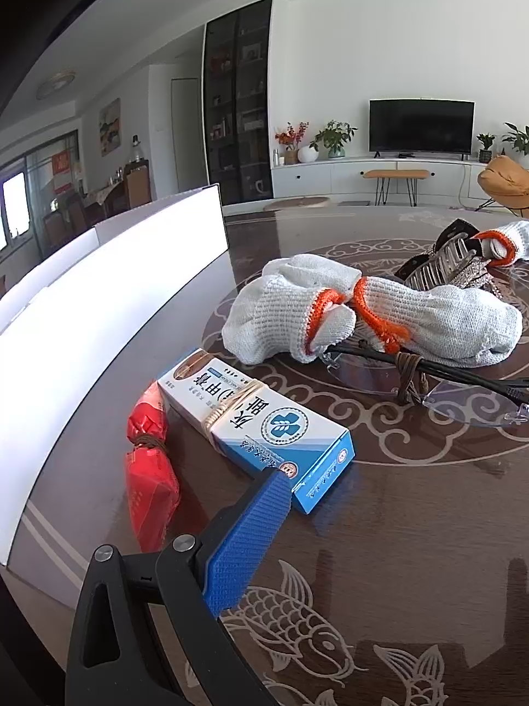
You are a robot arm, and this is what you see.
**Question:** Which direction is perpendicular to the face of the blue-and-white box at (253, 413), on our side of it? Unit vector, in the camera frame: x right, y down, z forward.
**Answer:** (-0.27, -0.80, -0.54)

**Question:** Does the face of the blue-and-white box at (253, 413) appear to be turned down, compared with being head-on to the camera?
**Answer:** No.

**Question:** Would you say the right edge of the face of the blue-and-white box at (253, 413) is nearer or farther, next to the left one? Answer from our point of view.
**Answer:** Nearer.

